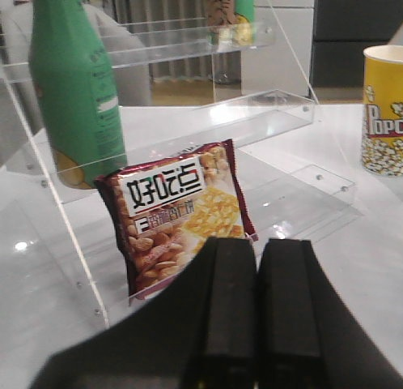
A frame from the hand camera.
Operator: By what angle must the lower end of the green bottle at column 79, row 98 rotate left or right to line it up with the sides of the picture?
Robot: Turn it 11° left
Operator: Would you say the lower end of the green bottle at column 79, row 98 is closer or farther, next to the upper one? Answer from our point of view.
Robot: Farther
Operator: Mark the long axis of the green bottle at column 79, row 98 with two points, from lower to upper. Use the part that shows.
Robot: column 96, row 186 and column 60, row 0
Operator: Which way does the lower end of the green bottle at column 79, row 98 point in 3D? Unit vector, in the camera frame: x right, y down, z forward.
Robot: x=0.08, y=0.90, z=0.43
